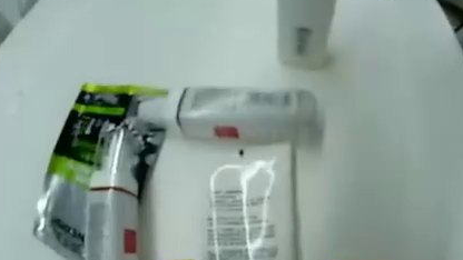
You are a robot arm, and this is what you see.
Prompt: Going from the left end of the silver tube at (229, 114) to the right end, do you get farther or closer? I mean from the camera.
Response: Closer

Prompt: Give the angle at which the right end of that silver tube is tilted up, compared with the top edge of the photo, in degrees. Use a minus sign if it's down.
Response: -2

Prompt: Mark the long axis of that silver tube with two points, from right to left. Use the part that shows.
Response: (323, 119) and (136, 113)

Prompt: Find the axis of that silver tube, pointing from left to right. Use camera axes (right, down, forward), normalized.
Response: [0.98, 0.05, -0.20]

